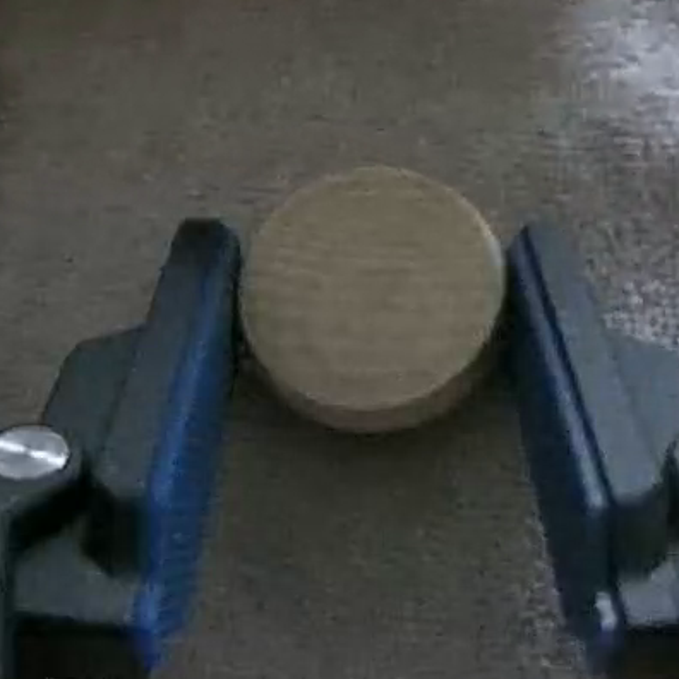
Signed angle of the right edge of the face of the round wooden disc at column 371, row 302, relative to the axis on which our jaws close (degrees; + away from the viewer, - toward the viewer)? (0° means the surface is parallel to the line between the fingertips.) -8
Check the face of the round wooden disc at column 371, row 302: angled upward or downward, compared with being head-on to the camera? up
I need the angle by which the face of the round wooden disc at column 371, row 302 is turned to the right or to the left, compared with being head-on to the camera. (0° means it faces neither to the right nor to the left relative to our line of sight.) 8° left
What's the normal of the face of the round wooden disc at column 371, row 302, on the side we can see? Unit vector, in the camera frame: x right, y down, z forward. x=-0.16, y=-0.28, z=-0.95
